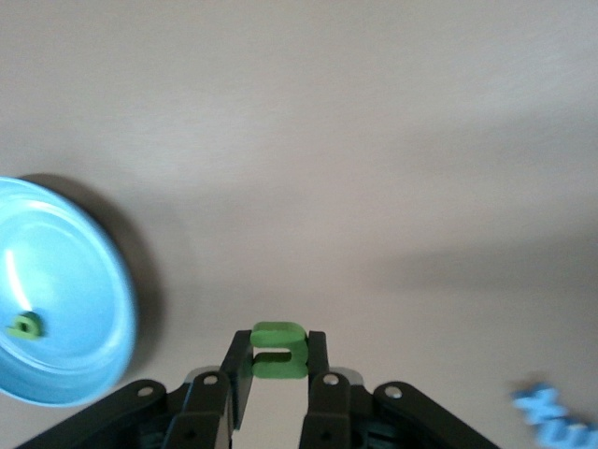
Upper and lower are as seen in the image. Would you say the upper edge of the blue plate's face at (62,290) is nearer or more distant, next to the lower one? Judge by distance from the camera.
nearer
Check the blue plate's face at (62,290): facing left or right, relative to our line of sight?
left
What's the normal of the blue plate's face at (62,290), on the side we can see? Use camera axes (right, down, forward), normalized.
(-0.20, 0.21, -0.96)
